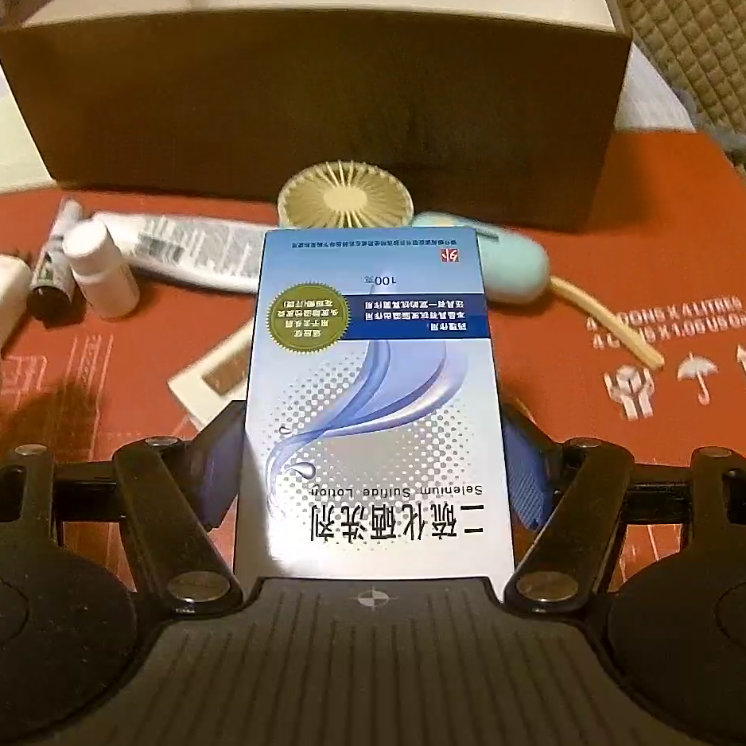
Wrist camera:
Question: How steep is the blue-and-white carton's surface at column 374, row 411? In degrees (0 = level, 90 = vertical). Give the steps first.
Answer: Normal (right, down, forward): (-0.03, -0.43, -0.90)
Up: (-0.04, -0.52, -0.86)
Result: 6°

